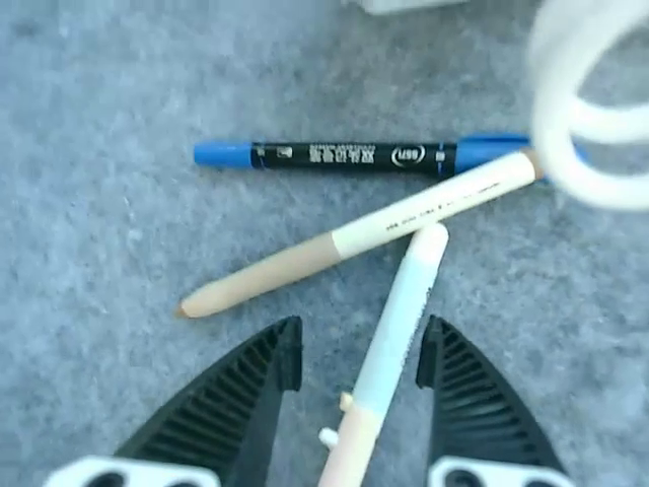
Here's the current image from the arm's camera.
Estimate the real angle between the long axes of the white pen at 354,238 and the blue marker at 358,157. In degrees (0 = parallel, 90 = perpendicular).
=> 26 degrees.
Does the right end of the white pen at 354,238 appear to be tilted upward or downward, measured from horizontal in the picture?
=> Upward.
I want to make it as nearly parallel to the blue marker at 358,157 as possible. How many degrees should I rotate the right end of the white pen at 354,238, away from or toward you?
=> Turn it 6 degrees toward me.
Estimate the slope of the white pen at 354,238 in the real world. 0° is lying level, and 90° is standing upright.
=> 3 degrees.
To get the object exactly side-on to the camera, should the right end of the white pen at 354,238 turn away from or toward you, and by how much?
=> Turn it 10 degrees away from me.
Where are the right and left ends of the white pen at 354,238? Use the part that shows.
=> 537,161 and 176,313
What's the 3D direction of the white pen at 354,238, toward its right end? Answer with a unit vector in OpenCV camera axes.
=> [0.90, -0.38, -0.22]
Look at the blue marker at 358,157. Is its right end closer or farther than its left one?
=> Closer.
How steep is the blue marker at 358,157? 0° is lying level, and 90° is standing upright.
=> 2 degrees.
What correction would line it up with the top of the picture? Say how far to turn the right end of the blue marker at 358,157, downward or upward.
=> 0 degrees.
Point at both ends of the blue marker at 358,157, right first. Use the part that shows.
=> 528,157 and 194,156
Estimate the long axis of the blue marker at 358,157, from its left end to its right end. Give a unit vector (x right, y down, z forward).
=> [0.94, 0.06, -0.32]
